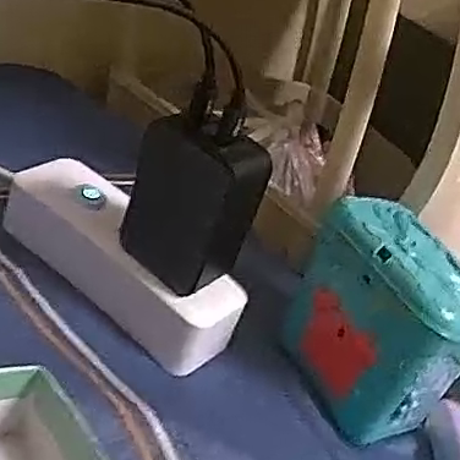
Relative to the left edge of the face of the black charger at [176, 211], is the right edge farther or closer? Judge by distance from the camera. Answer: Closer.
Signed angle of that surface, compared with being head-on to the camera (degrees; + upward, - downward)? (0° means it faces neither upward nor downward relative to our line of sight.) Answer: -20
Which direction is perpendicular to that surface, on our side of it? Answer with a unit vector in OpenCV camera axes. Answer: (-0.45, 0.30, -0.84)
